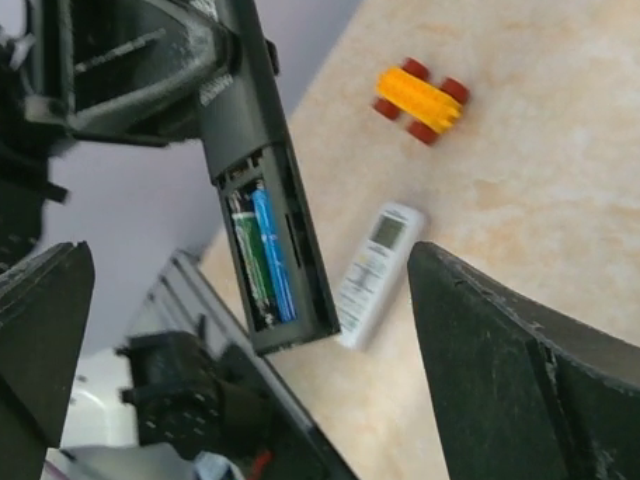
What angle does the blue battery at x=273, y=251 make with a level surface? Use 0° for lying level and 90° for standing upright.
25°
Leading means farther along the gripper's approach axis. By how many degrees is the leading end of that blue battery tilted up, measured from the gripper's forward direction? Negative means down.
24
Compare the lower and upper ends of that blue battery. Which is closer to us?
the lower end
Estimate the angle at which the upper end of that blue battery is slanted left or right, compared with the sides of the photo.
left by 13°
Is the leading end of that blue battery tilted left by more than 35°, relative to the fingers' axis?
no
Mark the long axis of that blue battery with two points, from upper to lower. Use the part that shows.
x=257, y=183 and x=289, y=321
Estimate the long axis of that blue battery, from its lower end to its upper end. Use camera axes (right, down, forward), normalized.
[-0.24, -0.96, 0.14]
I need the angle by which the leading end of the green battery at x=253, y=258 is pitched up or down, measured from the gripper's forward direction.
up by 22°
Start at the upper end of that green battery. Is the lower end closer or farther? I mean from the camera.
closer
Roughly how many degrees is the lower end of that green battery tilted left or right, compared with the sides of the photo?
right by 14°
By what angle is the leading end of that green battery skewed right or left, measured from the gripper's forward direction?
left by 16°
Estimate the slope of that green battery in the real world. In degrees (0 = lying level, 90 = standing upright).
25°
